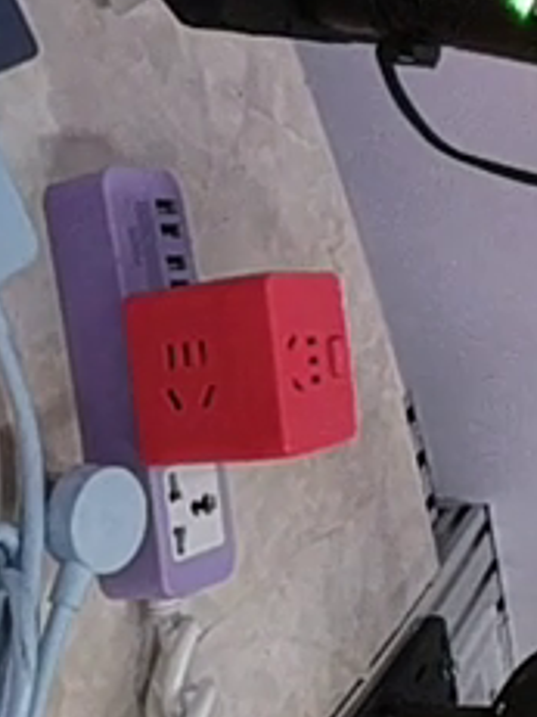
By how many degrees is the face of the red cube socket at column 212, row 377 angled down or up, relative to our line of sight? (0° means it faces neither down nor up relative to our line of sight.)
Down by 5 deg
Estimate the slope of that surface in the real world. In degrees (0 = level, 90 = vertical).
89 deg
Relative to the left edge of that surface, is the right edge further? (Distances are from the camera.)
No
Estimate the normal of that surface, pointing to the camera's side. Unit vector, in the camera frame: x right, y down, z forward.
x=-0.49, y=0.06, z=-0.87
